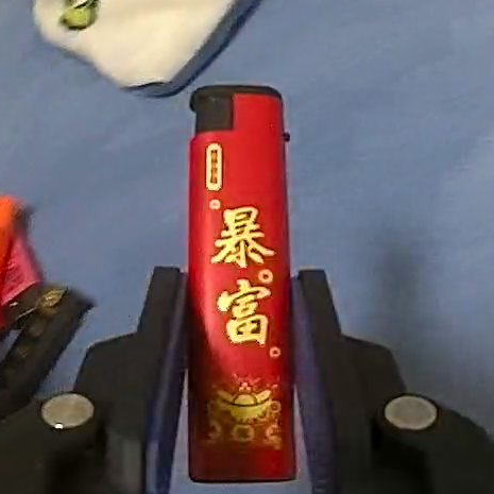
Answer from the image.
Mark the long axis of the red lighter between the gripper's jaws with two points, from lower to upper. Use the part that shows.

(238,481) and (240,86)

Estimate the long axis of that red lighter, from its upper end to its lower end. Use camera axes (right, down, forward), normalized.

x=0.00, y=0.97, z=-0.22

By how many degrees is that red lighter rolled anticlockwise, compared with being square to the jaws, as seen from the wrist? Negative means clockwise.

0

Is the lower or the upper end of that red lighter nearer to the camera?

the lower end

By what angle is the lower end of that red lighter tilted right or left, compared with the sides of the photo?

0°

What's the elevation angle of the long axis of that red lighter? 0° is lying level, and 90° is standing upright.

18°

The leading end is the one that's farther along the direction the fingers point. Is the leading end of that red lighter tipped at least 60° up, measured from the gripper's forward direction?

nope

